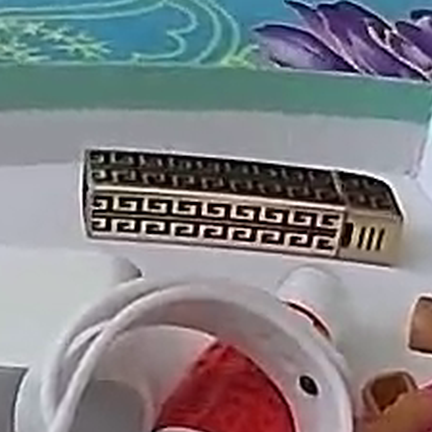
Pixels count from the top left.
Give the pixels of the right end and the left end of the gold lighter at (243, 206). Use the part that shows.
(403, 225) and (81, 193)
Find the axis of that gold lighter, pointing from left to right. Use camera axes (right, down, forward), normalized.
x=0.99, y=0.06, z=0.15
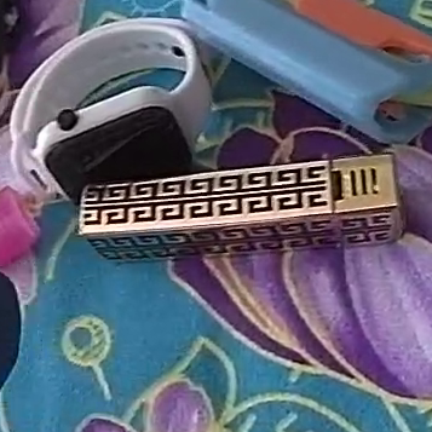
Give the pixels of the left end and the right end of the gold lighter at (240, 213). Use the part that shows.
(79, 223) and (402, 199)
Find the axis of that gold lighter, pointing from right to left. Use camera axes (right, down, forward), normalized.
x=-0.97, y=0.07, z=0.23
